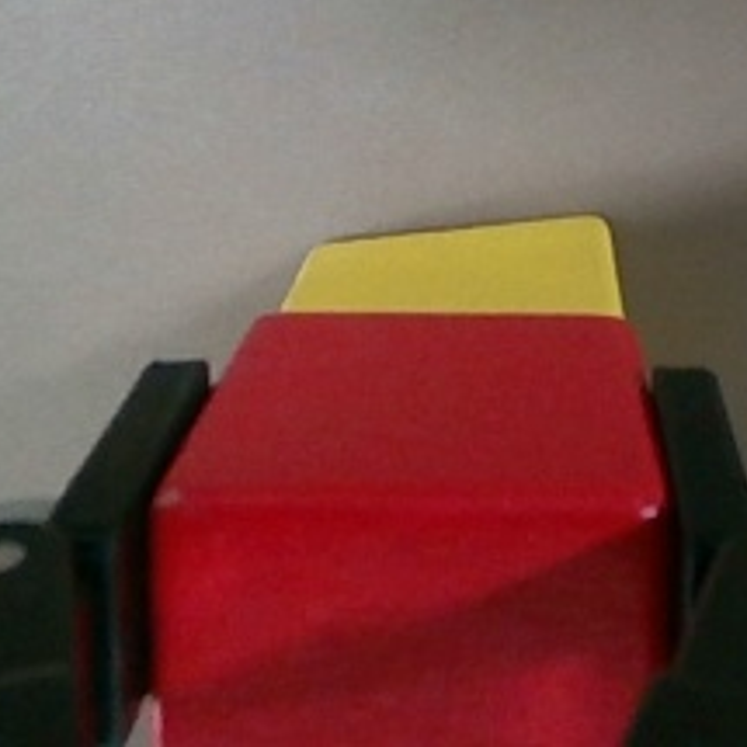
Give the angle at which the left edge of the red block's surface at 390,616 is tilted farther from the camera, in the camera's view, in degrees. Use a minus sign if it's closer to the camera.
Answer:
5
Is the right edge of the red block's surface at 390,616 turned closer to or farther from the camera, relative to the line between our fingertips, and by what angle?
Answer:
0 degrees.
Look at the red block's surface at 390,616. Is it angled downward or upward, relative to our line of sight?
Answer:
Down.
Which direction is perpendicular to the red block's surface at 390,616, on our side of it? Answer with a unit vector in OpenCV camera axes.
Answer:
x=-0.09, y=0.37, z=-0.93
